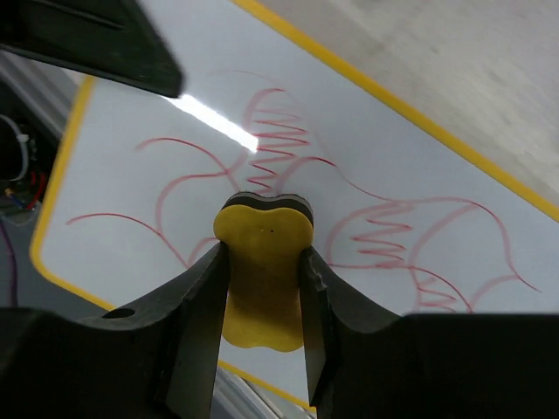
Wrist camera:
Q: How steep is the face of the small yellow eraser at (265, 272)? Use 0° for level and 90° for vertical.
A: 22°
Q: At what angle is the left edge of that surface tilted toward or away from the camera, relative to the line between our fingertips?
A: 3° away from the camera
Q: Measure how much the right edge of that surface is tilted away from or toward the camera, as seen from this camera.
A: 7° toward the camera
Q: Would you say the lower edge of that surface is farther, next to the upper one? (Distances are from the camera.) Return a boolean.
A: true
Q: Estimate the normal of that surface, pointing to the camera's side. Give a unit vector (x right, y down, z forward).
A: (-0.06, 0.41, -0.91)
